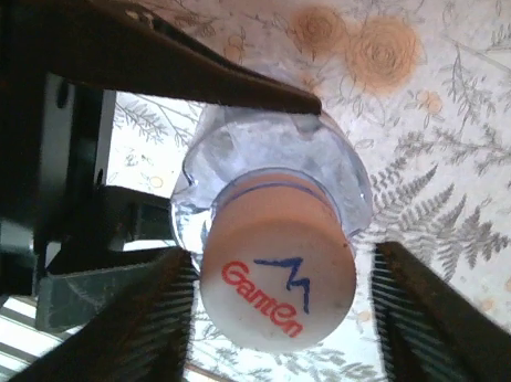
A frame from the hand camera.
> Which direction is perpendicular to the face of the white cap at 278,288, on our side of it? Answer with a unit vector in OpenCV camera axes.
[0.02, 0.37, -0.93]
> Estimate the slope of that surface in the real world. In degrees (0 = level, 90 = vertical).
4°.
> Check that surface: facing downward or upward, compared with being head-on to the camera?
Down.
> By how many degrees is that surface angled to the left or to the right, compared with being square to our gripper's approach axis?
Right by 5°.
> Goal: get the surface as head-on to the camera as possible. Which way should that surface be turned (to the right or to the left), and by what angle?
Turn it left by 5°.
